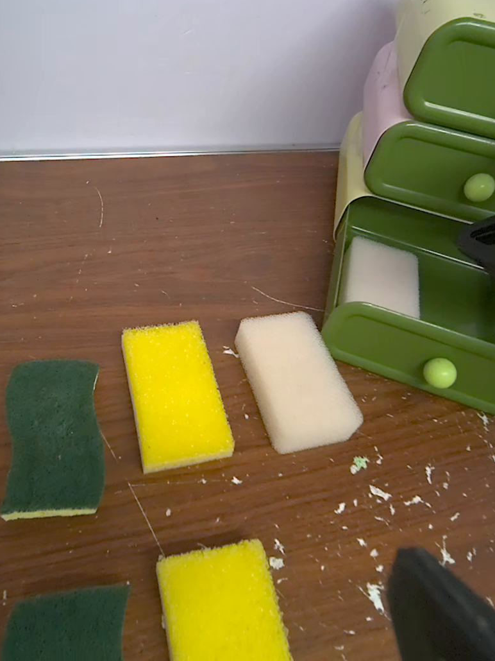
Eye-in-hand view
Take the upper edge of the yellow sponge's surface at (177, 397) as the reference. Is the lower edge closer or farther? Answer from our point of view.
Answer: closer
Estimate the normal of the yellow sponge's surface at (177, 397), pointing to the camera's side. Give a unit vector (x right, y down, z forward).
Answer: [0.22, -0.56, -0.80]
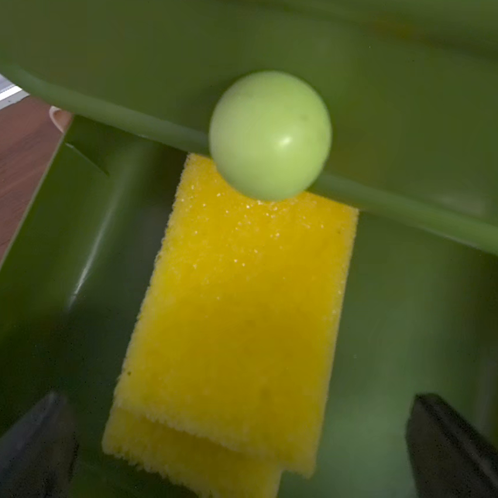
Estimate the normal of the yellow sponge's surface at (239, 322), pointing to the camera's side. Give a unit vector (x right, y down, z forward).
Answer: [-0.08, -0.02, -1.00]
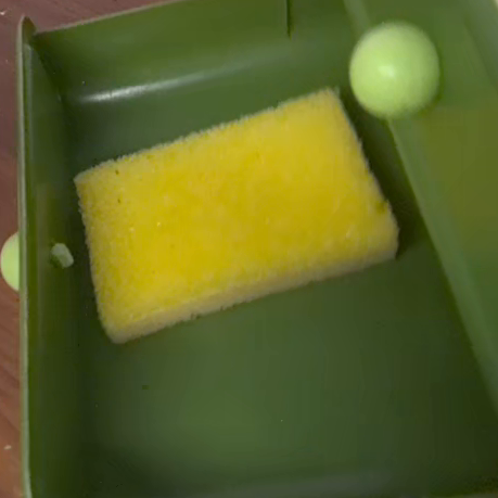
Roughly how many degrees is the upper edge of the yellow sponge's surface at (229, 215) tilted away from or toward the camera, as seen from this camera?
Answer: 25° away from the camera
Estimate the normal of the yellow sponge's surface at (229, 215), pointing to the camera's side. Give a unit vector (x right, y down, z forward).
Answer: [0.04, -0.38, -0.92]
